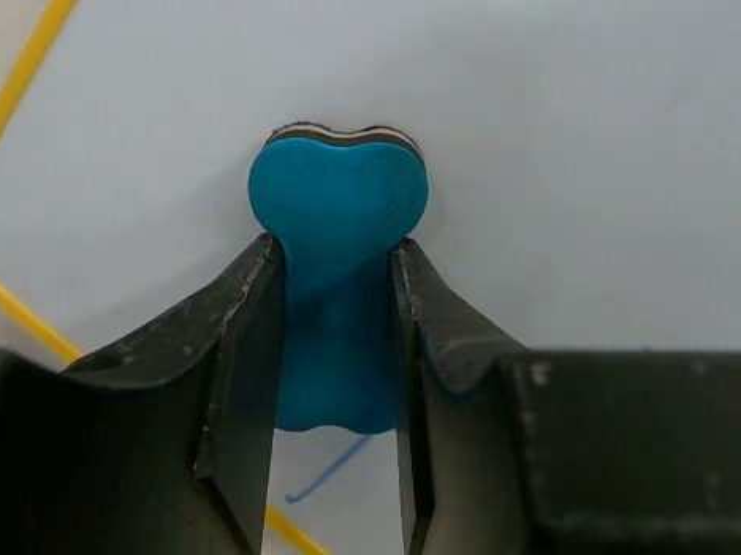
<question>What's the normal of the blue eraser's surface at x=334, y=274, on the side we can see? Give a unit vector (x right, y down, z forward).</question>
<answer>[-0.04, 0.34, -0.94]</answer>
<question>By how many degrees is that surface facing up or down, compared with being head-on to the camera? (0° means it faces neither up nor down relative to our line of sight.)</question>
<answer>19 deg down</answer>
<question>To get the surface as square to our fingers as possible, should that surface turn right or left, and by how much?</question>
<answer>turn it 3 deg right</answer>
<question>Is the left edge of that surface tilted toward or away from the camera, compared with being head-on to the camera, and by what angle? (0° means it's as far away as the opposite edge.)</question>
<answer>6 deg away</answer>
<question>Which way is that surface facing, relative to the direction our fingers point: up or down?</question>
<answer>up</answer>
